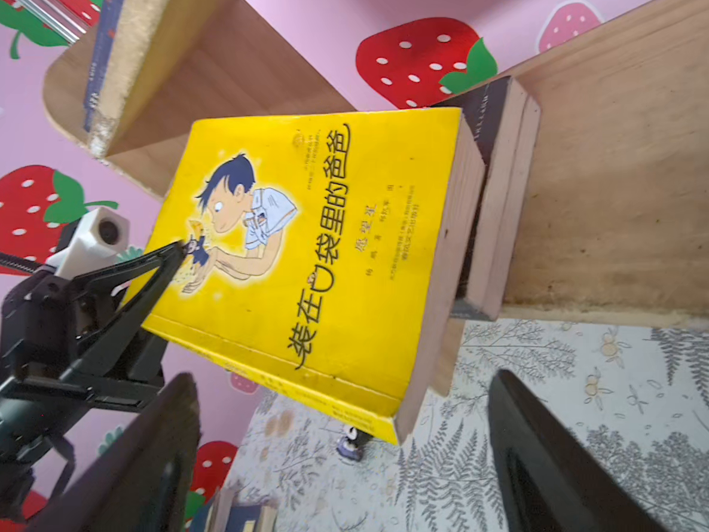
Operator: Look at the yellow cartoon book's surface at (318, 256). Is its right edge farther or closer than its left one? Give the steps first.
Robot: Normal (right, down, forward): [-0.50, -0.22, -0.84]
Result: closer
